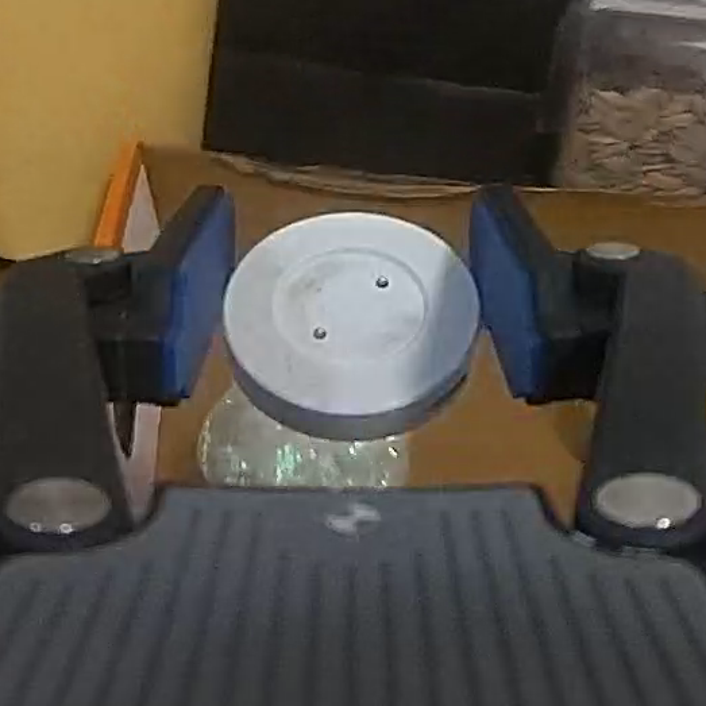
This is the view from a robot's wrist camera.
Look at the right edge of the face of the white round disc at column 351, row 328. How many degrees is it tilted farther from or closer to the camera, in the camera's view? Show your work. Normal (right, down, forward): x=-0.06, y=-0.40, z=-0.92
Result: 4° closer
